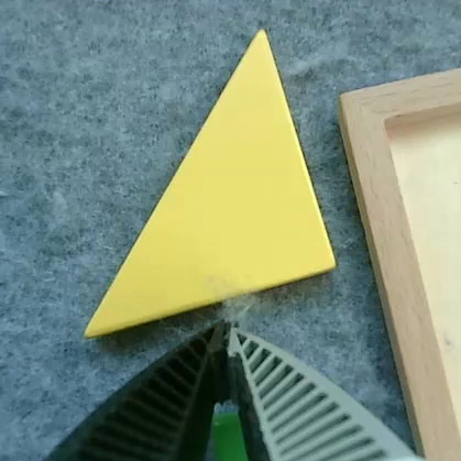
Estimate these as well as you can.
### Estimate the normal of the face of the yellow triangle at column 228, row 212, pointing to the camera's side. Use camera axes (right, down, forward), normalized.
x=-0.08, y=-0.17, z=-0.98

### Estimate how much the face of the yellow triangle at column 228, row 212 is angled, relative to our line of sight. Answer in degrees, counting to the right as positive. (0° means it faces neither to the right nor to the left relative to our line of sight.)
-5

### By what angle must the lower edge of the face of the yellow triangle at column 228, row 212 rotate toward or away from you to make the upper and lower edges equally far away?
Turn it away from me by 12°.

